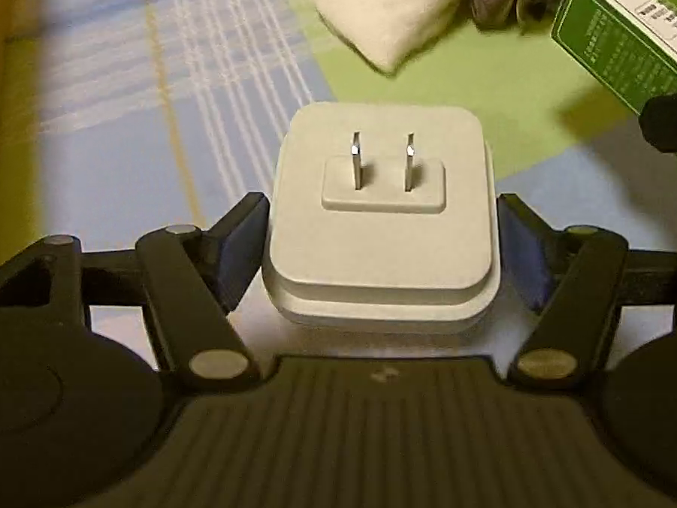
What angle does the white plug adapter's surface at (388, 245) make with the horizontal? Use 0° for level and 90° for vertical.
6 deg
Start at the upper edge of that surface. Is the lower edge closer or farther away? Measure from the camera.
closer
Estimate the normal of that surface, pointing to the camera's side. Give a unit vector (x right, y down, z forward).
x=-0.12, y=-0.31, z=-0.94
